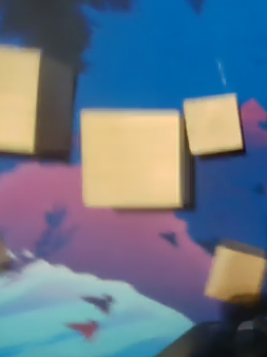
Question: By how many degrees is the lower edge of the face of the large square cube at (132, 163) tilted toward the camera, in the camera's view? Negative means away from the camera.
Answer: -2

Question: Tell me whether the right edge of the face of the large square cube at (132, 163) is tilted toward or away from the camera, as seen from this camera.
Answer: Toward the camera

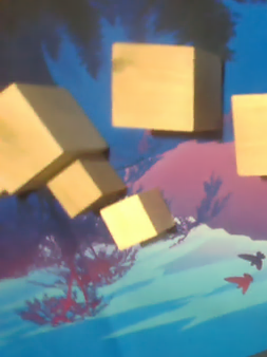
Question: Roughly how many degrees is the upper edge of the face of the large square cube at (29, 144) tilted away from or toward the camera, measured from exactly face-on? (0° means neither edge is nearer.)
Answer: 7 degrees toward the camera

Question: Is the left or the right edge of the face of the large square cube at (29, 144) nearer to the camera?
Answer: The right edge

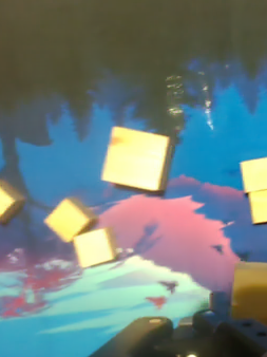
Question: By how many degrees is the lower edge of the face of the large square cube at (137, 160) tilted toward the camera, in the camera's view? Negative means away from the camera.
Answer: 2

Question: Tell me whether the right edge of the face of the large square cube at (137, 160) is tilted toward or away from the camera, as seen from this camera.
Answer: Toward the camera

